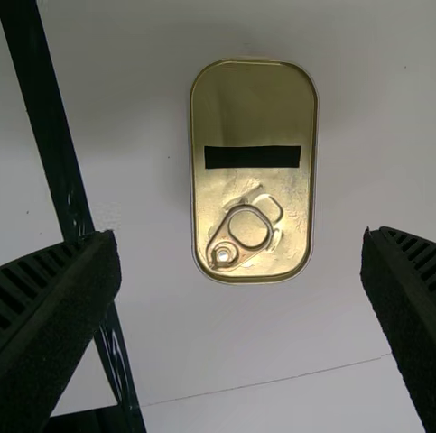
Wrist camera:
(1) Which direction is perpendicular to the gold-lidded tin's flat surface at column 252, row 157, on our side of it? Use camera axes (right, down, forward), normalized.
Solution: (-0.01, 0.24, -0.97)
